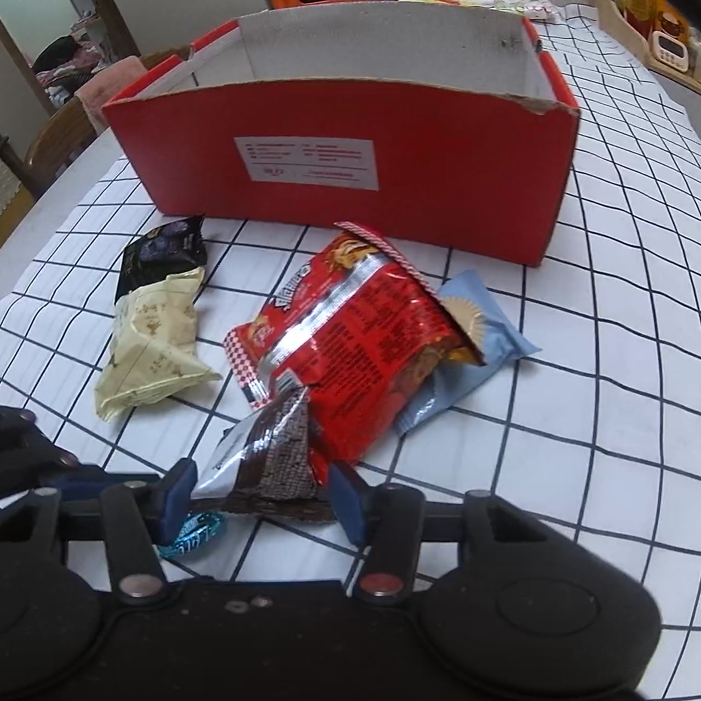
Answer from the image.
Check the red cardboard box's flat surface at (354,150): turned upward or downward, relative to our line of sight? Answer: down
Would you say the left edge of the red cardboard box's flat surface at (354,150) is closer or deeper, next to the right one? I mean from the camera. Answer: deeper
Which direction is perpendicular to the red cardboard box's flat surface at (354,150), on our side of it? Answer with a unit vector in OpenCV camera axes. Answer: x=-0.31, y=0.86, z=-0.40
